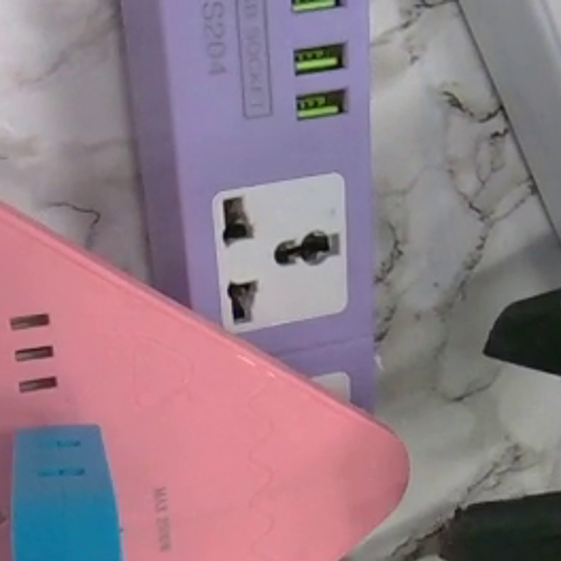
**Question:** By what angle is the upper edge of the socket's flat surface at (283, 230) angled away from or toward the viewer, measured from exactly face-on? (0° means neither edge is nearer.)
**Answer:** 1 degree toward.

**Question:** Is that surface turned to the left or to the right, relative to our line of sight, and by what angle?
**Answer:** 25 degrees right.

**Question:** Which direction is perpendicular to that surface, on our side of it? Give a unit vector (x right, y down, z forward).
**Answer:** x=0.42, y=0.06, z=-0.90

